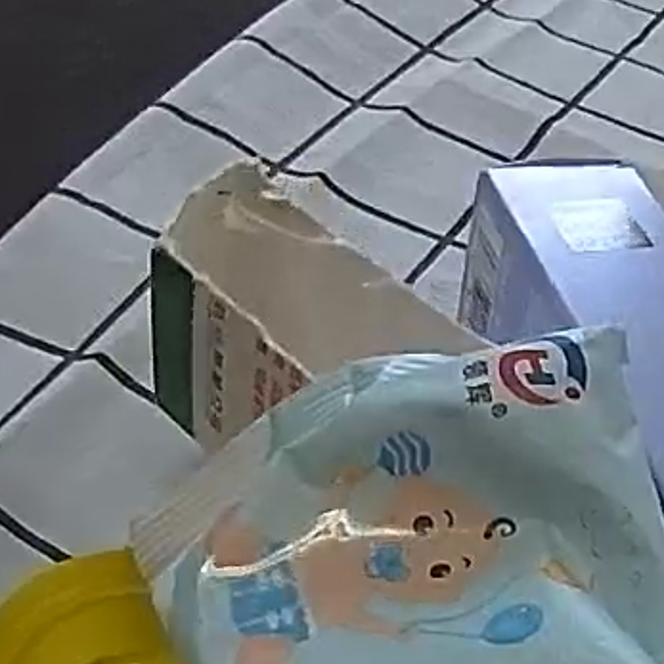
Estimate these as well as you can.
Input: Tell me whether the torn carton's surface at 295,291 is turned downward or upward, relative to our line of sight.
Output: up
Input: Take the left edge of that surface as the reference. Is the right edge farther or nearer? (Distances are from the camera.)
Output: nearer
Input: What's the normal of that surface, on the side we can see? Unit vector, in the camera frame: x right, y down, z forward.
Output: (-0.26, -0.53, -0.81)
